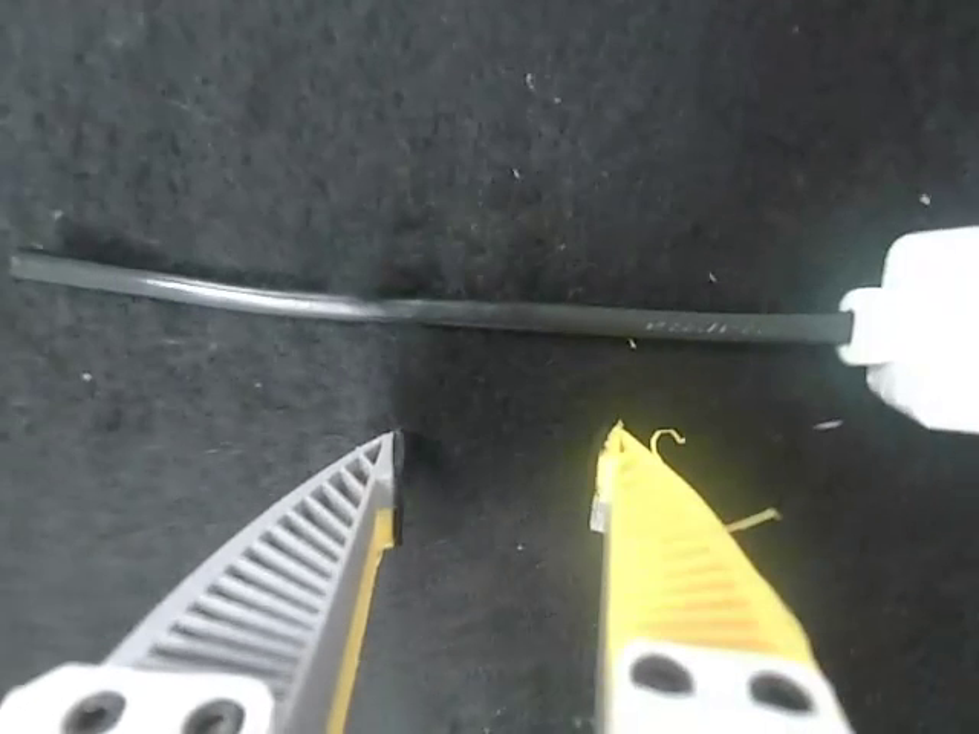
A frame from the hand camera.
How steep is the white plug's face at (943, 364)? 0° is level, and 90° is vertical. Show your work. Normal (right, down, forward): [-0.86, -0.03, -0.51]
Up: [0.02, 0.29, -0.96]
Result: 62°.
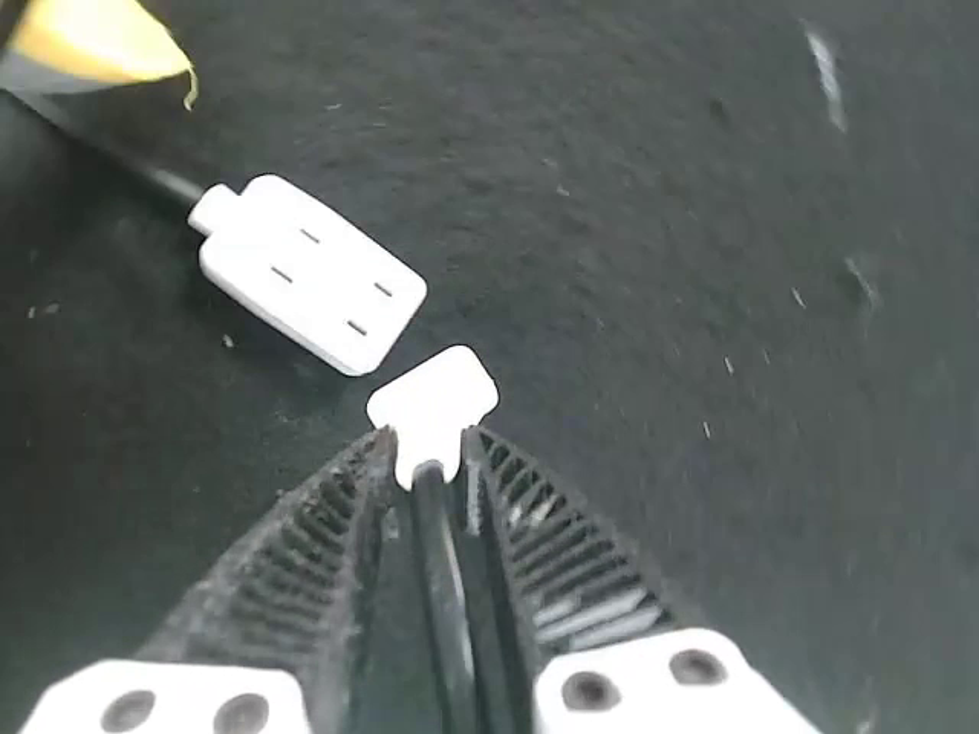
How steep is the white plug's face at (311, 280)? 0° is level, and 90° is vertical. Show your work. Normal (right, down, forward): [0.34, -0.07, -0.94]
Up: [0.38, 0.00, -0.92]
Result: 5°.
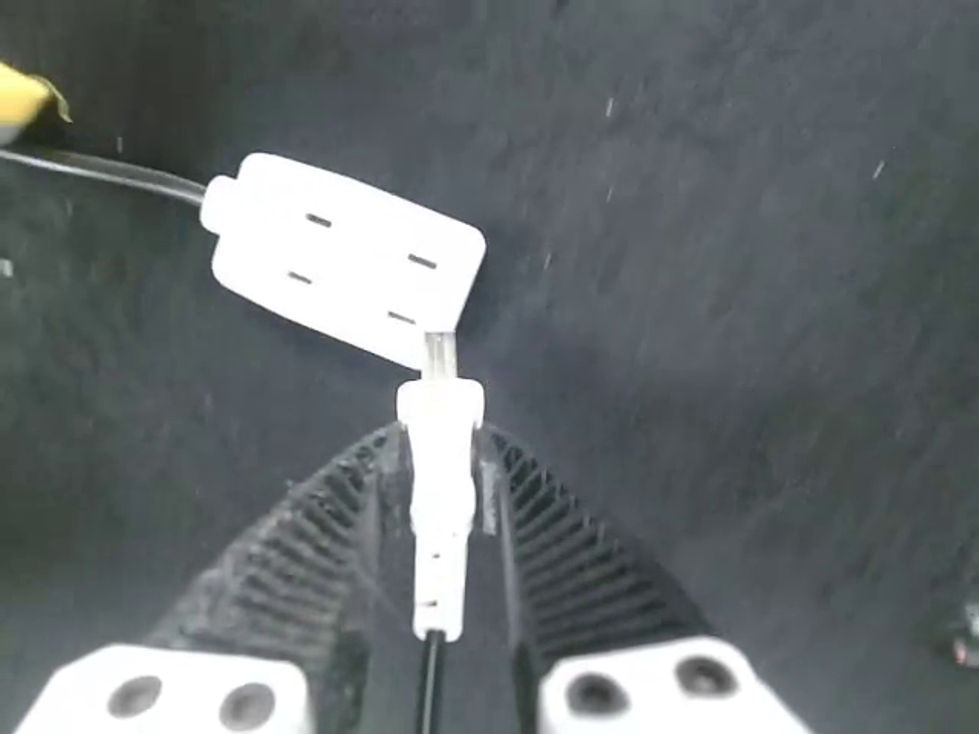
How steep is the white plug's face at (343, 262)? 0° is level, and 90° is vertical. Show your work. Normal (right, down, forward): [-0.01, 0.27, -0.96]
Up: [0.01, 0.25, -0.97]
Result: 2°.
